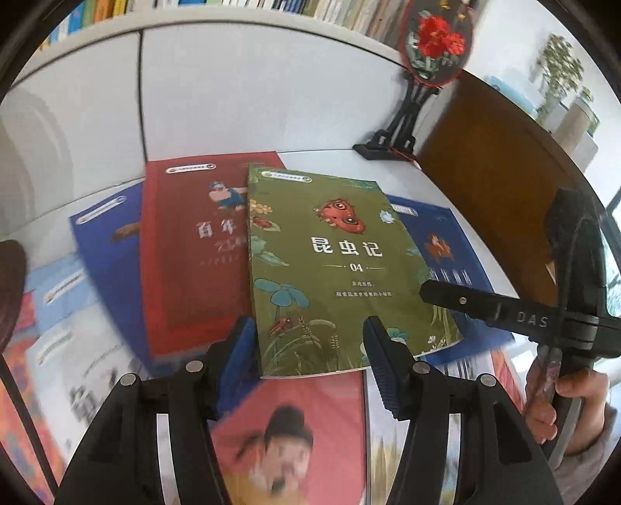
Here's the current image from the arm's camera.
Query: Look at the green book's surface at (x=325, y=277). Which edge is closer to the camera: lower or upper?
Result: Lower.
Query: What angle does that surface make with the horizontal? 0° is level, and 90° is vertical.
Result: 3°.
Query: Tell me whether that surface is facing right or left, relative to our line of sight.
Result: Right.
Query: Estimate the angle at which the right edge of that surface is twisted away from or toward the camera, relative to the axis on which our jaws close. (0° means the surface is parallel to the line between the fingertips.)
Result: Away by 15°.
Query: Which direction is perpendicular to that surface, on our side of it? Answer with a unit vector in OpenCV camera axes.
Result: [0.28, -0.65, -0.71]
